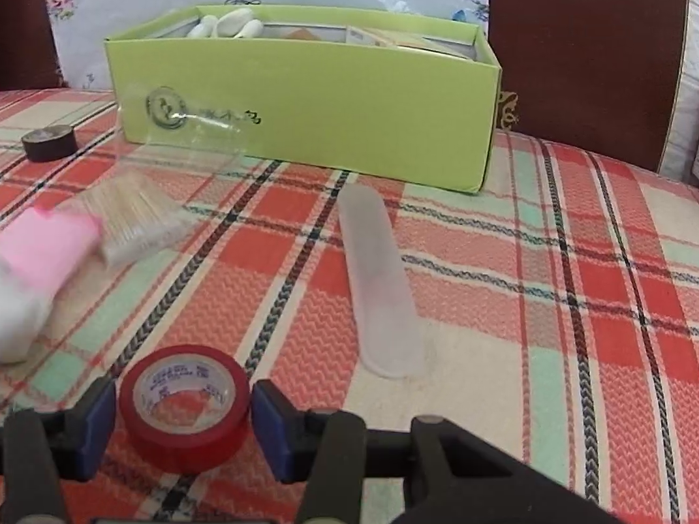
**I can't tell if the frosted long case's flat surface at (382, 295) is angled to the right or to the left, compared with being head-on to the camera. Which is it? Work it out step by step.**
Normal (right, down, forward): [0.13, -0.73, -0.68]
Result: right

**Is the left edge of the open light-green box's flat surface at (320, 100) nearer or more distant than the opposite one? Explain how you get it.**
Normal (right, down, forward): [-0.22, 0.61, -0.76]
Result: more distant

